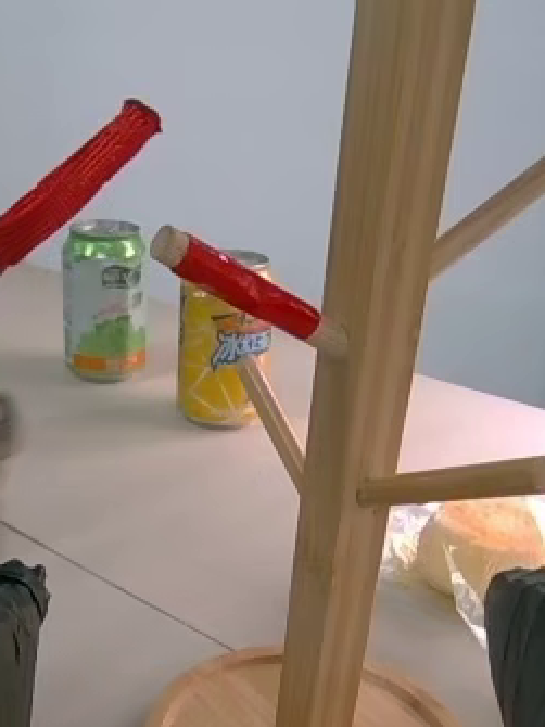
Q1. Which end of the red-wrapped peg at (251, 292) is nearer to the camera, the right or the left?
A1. The left end

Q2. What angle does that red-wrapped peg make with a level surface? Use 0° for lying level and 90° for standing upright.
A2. 29 degrees

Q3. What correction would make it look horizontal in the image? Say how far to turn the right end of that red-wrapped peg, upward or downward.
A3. Turn it 29 degrees upward

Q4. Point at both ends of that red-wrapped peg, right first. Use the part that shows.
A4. (348, 346) and (153, 238)

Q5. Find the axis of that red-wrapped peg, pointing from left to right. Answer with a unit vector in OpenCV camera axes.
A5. [0.59, 0.28, 0.76]

